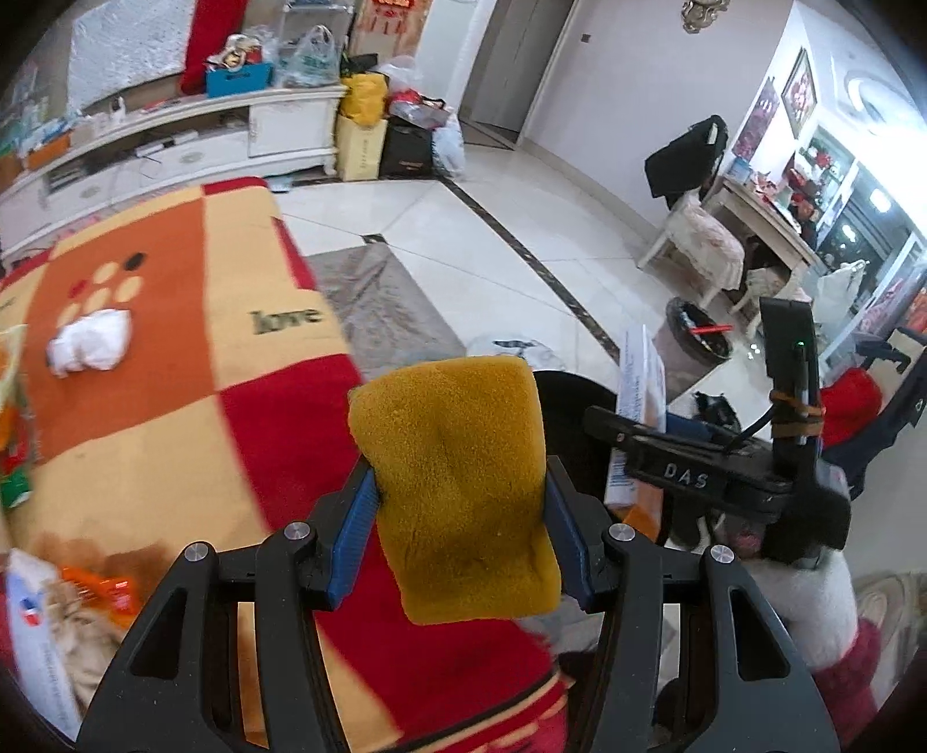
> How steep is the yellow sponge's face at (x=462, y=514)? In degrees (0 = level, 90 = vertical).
44 degrees
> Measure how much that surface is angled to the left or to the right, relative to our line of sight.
Left by 1 degree
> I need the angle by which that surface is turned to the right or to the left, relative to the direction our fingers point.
Left by 2 degrees
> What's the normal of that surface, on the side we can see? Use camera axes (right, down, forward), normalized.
x=0.00, y=0.04, z=-1.00
